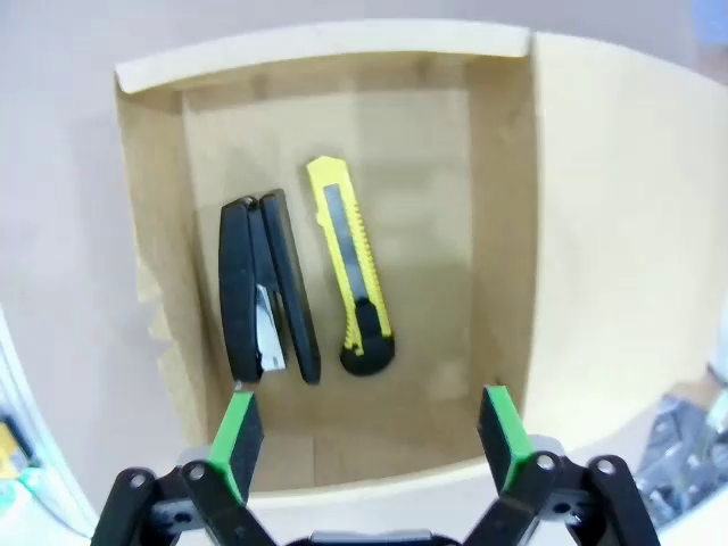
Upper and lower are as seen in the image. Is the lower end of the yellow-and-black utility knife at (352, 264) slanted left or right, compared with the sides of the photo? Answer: Right
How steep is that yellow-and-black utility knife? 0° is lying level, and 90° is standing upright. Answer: 1°
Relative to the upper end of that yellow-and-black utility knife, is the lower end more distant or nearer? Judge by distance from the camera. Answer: More distant
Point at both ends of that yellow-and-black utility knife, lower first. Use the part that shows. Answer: (379, 373) and (325, 155)
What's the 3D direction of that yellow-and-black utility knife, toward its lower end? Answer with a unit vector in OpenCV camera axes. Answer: (0.23, 0.93, 0.29)
